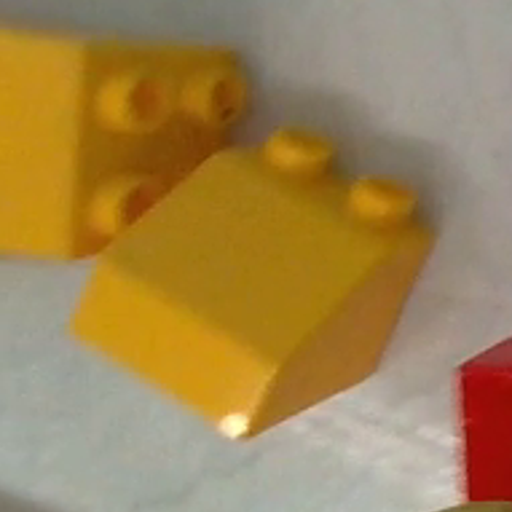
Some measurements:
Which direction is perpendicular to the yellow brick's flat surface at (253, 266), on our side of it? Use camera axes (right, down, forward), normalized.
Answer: (-0.15, -0.48, -0.86)
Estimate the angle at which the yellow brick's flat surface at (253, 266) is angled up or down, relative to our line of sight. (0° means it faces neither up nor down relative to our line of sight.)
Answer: Up by 29 degrees.
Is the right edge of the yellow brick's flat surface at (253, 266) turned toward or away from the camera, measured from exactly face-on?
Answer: Toward the camera.
